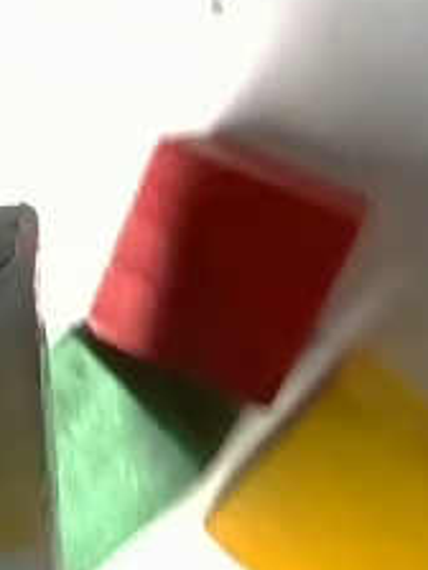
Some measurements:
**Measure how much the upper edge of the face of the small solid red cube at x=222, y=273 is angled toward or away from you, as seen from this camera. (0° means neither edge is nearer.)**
8° toward

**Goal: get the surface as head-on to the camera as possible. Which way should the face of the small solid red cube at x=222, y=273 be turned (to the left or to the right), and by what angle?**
turn it 10° right

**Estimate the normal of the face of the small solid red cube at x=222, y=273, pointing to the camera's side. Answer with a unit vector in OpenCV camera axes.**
x=-0.19, y=0.15, z=-0.97

